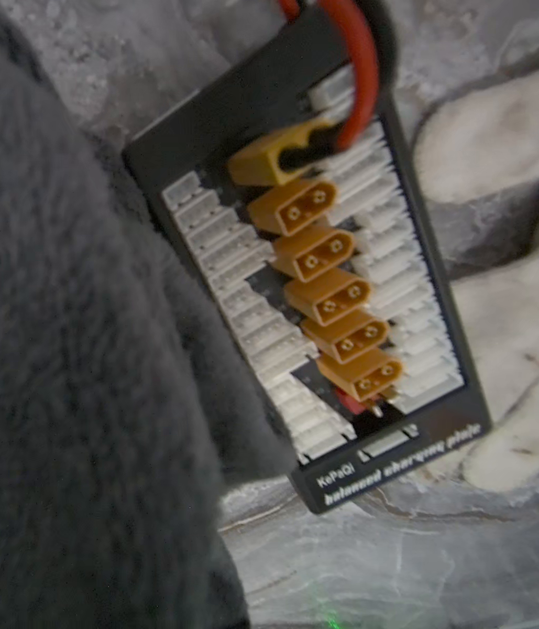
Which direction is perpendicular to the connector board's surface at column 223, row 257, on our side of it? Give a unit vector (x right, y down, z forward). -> x=0.39, y=0.31, z=-0.86
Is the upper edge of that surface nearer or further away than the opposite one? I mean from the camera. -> nearer
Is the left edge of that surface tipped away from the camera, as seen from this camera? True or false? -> false
